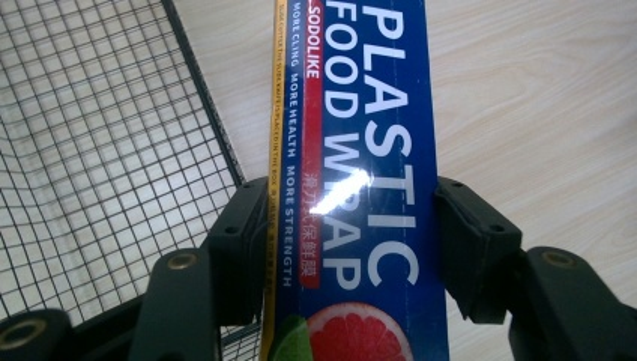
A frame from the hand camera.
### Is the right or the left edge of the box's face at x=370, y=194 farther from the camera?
the right edge

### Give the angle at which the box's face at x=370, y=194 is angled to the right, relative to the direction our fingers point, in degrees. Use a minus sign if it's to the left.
12

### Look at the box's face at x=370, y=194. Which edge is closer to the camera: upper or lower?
the lower edge

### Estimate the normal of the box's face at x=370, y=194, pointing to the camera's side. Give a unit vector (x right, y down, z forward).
(0.18, -0.26, -0.95)

